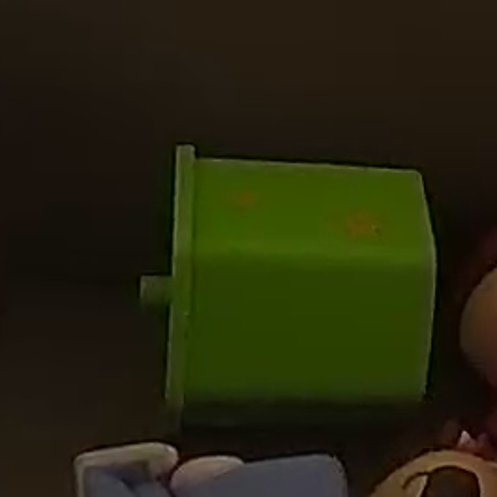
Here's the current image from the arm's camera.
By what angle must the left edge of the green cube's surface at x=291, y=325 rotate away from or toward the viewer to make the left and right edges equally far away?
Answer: Turn it 7° away from the viewer.
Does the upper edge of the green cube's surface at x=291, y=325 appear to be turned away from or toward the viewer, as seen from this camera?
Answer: Toward.
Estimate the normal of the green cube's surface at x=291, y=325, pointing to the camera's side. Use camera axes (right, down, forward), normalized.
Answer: [0.09, 0.23, -0.97]
